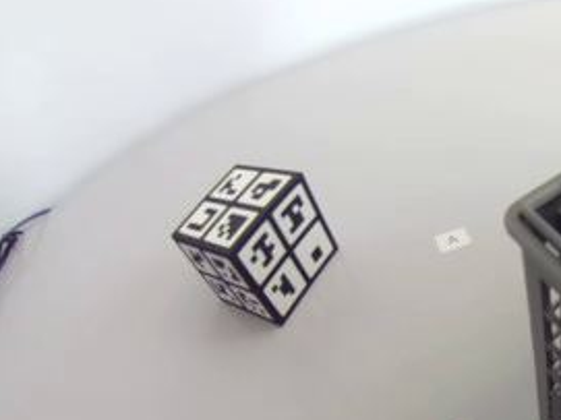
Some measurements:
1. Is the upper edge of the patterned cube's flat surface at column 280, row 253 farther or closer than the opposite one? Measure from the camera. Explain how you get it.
Normal (right, down, forward): [0.66, 0.14, -0.74]
Result: Closer
